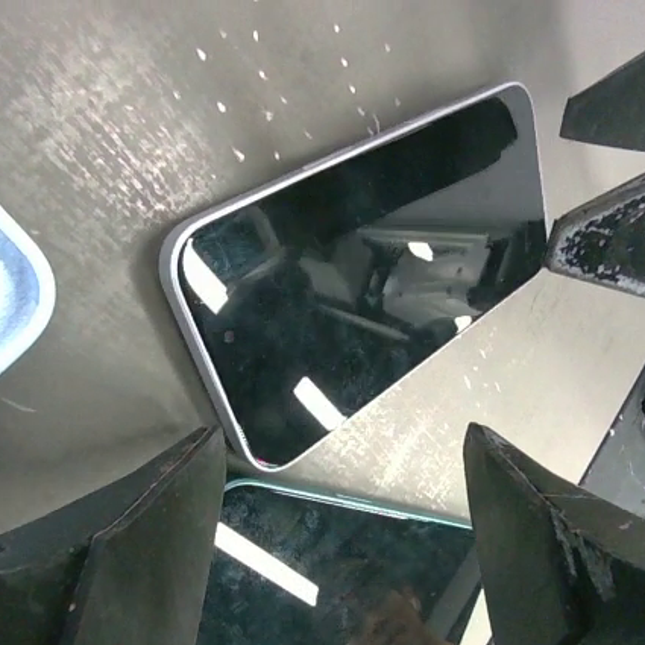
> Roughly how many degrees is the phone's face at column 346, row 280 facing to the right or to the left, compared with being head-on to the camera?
41 deg right
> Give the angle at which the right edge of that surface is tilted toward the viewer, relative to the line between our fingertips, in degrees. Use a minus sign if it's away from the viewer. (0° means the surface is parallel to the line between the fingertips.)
-41
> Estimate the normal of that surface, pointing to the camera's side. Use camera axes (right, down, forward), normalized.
x=0.63, y=0.14, z=-0.77
